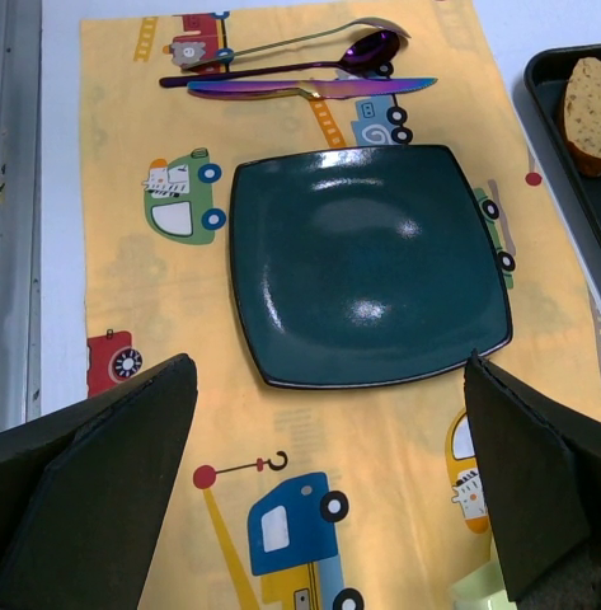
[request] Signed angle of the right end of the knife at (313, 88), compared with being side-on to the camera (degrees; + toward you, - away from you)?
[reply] -3
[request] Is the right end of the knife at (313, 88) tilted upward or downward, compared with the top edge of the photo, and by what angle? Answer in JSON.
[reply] {"direction": "up", "degrees": 1}
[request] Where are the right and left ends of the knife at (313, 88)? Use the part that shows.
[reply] (436, 87) and (188, 91)
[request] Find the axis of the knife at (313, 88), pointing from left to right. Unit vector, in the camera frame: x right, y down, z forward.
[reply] [1.00, -0.06, 0.01]
